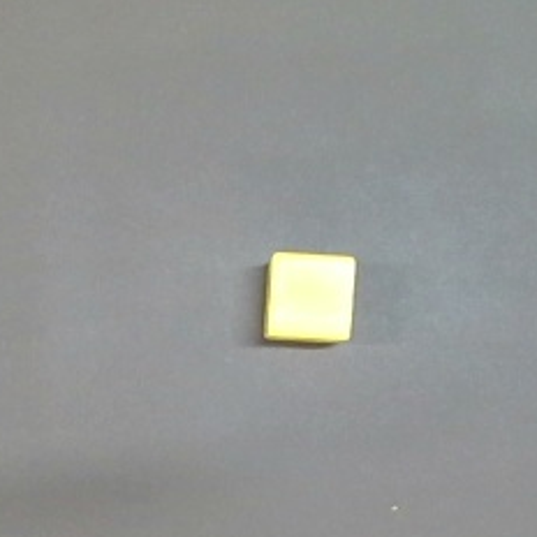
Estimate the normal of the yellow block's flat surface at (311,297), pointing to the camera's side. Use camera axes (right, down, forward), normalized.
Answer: (0.02, -0.08, -1.00)
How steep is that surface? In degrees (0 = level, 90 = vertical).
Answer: 2 deg.
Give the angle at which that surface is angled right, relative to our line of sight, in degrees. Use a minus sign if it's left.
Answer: 4
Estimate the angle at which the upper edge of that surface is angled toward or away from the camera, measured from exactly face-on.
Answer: 3 deg away.
